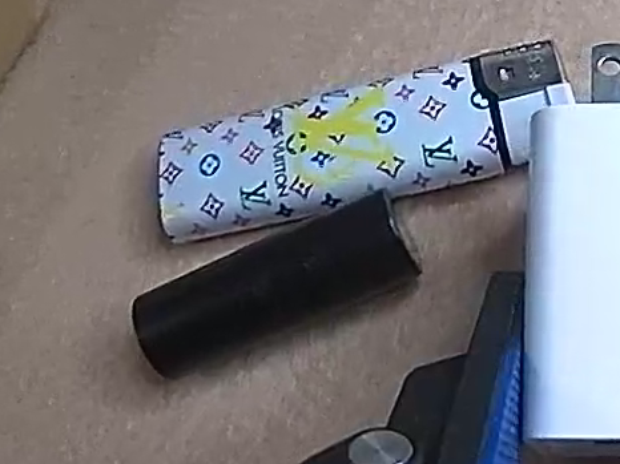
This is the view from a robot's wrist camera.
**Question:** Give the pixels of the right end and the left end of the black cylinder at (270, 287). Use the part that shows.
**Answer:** (404, 230) and (138, 342)

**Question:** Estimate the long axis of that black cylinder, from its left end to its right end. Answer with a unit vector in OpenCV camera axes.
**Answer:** [0.90, -0.39, -0.20]

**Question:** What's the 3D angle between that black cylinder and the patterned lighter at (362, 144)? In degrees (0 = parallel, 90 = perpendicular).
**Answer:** 11 degrees

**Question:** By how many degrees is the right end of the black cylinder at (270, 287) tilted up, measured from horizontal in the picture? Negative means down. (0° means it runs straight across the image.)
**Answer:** 23

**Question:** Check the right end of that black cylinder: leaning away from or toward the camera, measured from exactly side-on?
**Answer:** toward the camera

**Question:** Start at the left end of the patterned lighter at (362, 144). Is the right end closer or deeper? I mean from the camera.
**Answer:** closer

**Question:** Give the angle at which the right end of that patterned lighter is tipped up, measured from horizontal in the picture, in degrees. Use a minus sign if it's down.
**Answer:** 15

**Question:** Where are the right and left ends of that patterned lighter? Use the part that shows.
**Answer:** (571, 90) and (154, 199)

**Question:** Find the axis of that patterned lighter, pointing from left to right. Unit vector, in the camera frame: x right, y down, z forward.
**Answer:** [0.92, -0.23, -0.30]

